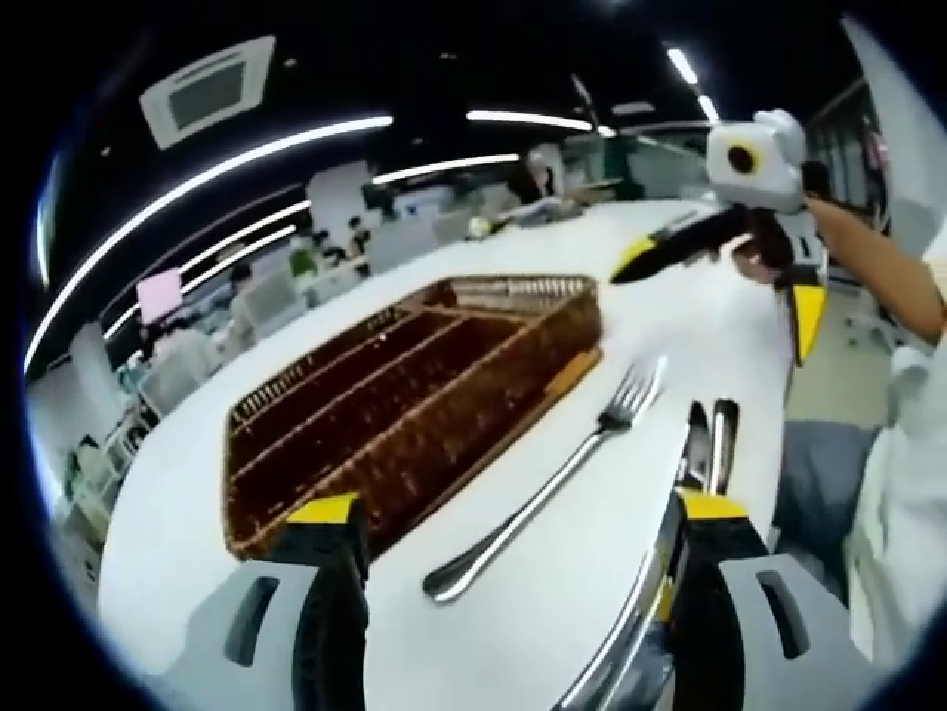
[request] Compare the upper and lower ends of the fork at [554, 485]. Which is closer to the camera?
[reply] the lower end
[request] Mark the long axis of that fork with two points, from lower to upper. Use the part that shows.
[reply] [429, 596] and [663, 356]
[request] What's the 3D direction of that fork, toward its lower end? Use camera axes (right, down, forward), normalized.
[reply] x=-0.75, y=0.49, z=-0.44
